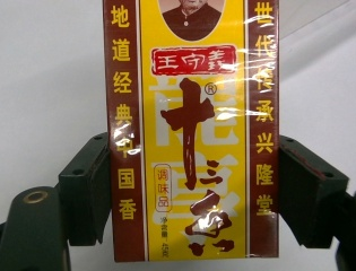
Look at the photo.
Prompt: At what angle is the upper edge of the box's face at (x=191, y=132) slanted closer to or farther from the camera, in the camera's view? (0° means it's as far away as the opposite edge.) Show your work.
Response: Normal (right, down, forward): (0.04, 0.06, -1.00)
Result: 3 deg closer to the camera

